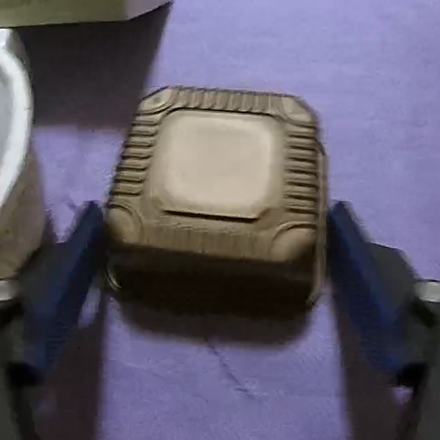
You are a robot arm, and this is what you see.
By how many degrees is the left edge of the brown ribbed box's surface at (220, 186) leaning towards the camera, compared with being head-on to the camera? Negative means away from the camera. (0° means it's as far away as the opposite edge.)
-3

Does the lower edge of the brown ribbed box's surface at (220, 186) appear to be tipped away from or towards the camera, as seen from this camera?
Towards

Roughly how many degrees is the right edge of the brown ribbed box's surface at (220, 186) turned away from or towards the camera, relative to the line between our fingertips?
Towards by 4°

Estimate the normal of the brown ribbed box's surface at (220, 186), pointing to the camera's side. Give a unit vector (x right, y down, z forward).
[-0.05, -0.37, -0.93]

